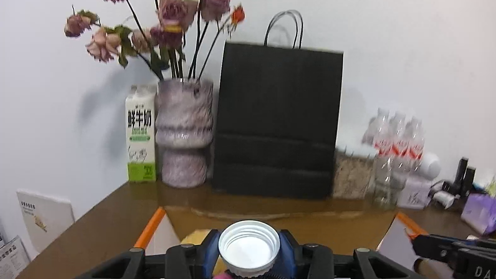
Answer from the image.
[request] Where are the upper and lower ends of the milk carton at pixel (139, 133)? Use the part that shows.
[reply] (140, 84) and (142, 181)
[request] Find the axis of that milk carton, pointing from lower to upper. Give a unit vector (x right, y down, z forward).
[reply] [0.05, -0.99, -0.14]
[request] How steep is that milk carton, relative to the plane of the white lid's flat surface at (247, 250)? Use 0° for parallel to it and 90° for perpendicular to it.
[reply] 60°
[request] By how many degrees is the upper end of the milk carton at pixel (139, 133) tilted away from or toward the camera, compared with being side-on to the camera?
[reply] toward the camera by 7°
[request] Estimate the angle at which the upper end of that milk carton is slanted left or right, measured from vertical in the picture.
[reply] left by 1°
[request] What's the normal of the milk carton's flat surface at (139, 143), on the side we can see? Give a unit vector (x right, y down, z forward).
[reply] [0.20, 0.16, -0.97]
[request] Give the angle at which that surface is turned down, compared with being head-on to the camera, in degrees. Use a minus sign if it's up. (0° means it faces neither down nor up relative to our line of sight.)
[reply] 10
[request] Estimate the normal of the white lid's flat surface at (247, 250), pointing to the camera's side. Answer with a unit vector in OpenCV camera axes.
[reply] [-0.04, -0.79, -0.61]
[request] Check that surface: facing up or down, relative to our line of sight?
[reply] up
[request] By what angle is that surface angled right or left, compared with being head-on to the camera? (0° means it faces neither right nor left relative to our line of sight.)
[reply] left by 3°
